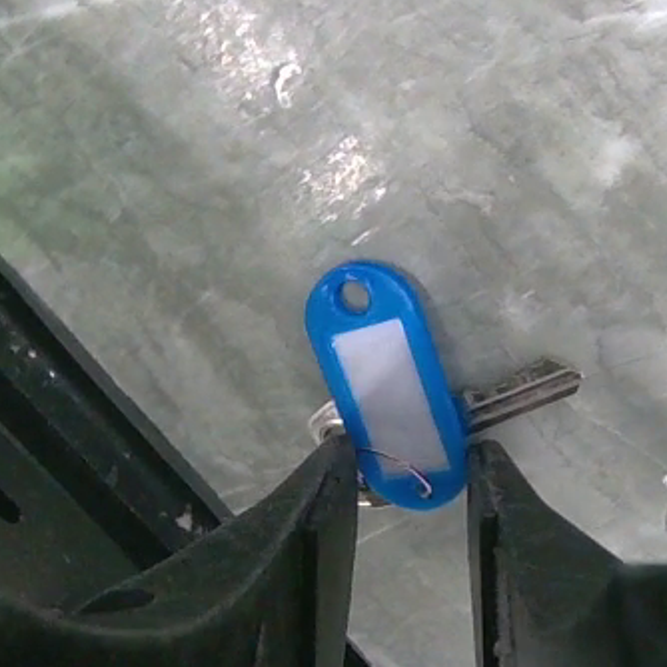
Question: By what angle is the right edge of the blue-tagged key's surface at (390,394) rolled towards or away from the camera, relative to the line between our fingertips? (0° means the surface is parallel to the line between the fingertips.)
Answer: 9 deg towards.

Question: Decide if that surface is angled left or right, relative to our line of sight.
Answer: Left.

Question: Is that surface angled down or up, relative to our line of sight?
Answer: Down.

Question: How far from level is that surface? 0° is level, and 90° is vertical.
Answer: 1 deg.

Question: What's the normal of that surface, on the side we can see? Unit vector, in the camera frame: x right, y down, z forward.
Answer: (-0.29, 0.37, -0.88)

